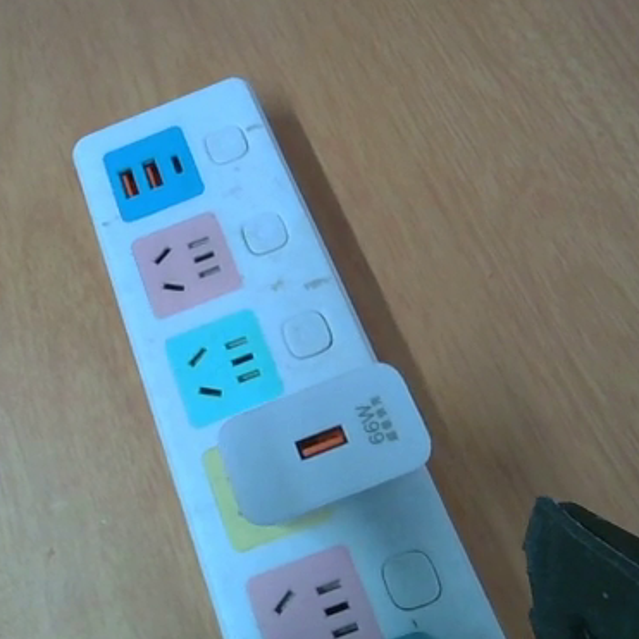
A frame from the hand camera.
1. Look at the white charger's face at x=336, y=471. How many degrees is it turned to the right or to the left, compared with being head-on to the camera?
1 deg to the left
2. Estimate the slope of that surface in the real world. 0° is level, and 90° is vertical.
2 deg
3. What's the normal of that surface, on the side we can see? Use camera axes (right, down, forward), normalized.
[-0.04, -0.29, -0.96]
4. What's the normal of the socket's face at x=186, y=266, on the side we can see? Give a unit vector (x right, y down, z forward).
[-0.03, -0.31, -0.95]
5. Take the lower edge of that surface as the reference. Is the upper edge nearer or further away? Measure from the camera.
Further away
